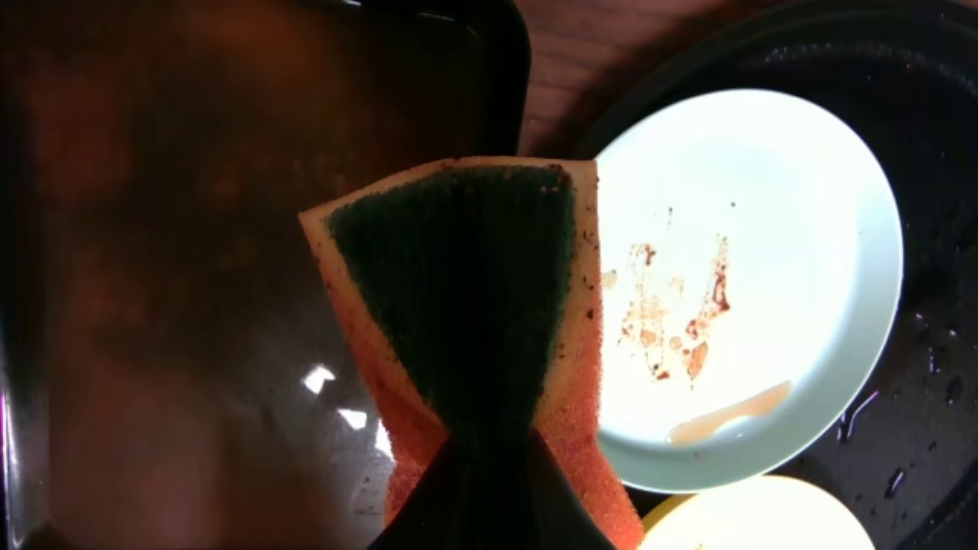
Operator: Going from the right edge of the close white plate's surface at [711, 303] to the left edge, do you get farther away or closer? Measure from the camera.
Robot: Closer.
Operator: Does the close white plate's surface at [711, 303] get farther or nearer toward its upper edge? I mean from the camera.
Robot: Nearer.
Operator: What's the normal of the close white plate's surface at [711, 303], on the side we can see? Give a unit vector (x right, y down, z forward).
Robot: x=0.16, y=0.24, z=-0.96
